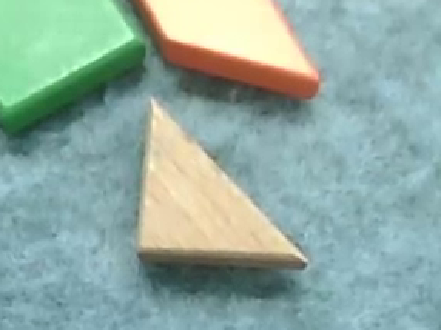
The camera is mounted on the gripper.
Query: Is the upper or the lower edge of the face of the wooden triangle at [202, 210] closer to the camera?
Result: lower
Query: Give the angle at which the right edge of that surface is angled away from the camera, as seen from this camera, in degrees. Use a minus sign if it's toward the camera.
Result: 2
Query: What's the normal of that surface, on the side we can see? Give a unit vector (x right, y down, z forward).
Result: [0.05, -0.42, -0.91]
